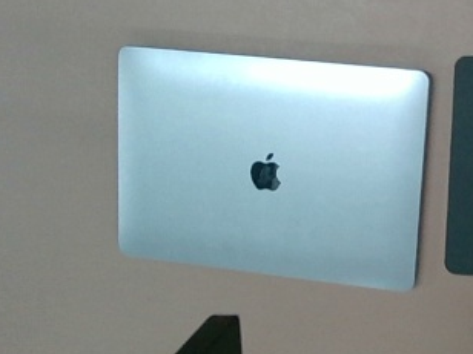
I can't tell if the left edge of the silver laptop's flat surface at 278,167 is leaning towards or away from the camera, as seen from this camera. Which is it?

away

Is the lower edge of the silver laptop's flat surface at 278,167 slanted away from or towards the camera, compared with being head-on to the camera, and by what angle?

away by 13°

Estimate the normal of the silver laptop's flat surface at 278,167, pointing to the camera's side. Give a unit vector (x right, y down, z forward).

(-0.45, 0.22, -0.87)

